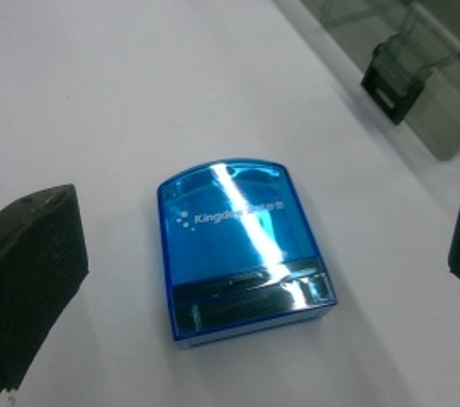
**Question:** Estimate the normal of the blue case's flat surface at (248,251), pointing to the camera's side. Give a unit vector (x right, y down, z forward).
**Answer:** [-0.01, -0.44, -0.90]

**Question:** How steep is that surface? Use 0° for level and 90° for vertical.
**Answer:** 2 degrees

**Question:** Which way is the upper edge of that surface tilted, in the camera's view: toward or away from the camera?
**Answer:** away

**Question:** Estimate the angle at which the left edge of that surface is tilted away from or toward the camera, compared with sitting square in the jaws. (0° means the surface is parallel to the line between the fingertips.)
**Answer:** 0 degrees

